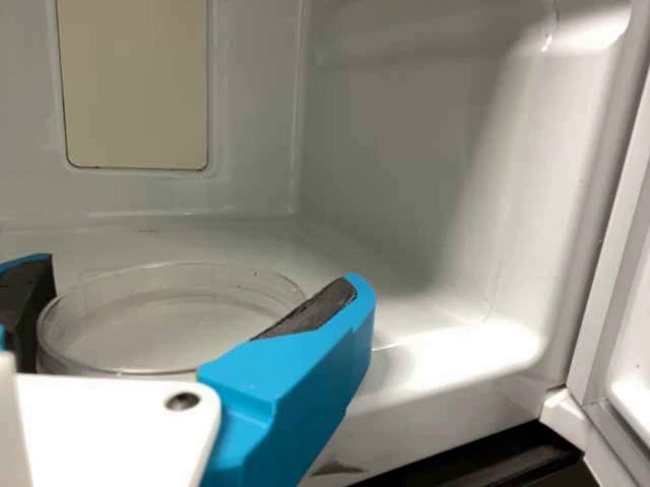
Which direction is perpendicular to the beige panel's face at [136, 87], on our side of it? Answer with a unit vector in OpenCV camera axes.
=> [0.40, 0.35, -0.85]
